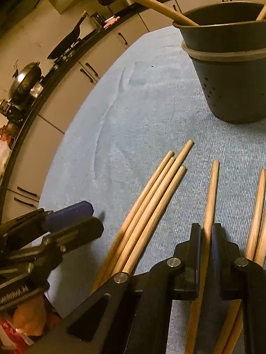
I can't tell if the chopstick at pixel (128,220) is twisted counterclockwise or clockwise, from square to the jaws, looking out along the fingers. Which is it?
clockwise
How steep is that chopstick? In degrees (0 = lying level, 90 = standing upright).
1 degree
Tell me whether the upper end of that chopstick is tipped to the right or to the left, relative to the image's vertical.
to the right
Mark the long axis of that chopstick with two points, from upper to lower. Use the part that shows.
(171,150) and (92,293)
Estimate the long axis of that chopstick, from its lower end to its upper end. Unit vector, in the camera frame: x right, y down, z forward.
[0.54, -0.84, 0.00]
